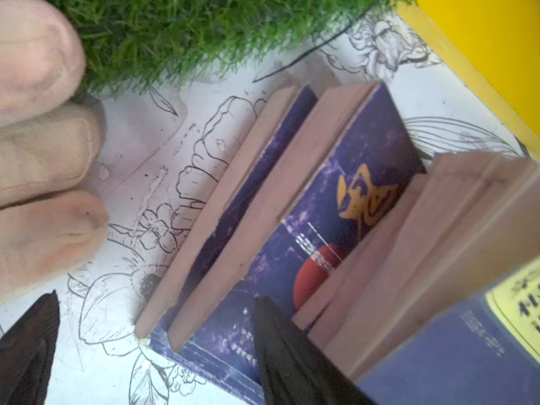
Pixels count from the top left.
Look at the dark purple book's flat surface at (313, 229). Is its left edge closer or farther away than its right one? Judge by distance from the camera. closer
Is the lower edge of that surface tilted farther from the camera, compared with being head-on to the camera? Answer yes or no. yes
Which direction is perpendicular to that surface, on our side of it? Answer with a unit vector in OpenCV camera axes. (0.66, 0.37, -0.65)
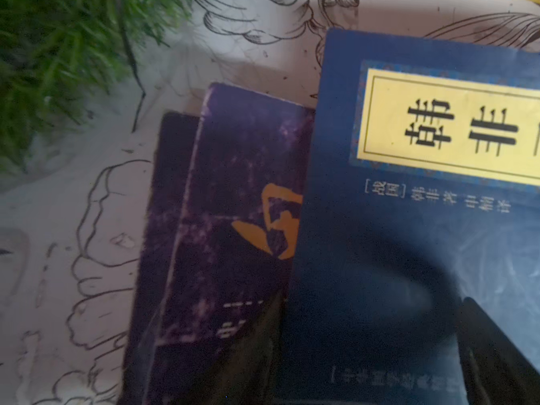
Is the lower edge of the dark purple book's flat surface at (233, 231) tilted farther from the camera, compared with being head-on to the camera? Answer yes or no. yes
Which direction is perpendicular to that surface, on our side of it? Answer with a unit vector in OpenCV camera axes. (0.23, 0.22, -0.95)
